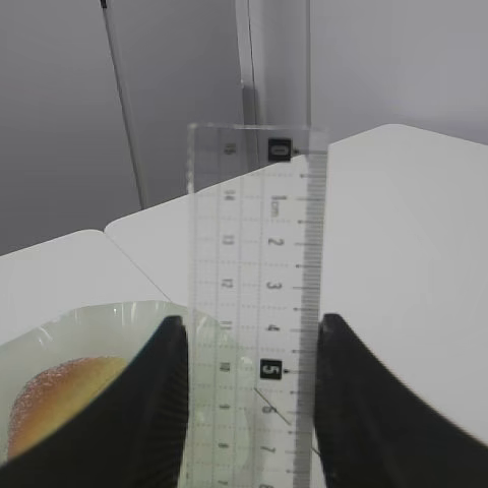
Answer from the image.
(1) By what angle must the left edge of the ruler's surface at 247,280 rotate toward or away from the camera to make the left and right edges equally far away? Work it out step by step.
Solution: Normal (right, down, forward): (-0.13, 0.18, -0.97)
Result: Turn it toward the camera by 7°.
